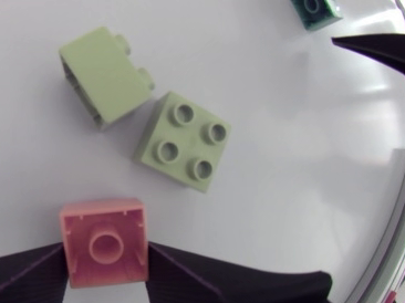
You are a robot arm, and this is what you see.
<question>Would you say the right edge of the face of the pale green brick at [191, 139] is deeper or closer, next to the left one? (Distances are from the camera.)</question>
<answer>deeper</answer>
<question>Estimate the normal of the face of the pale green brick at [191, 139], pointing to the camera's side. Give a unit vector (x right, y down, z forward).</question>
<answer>x=0.44, y=-0.02, z=-0.90</answer>
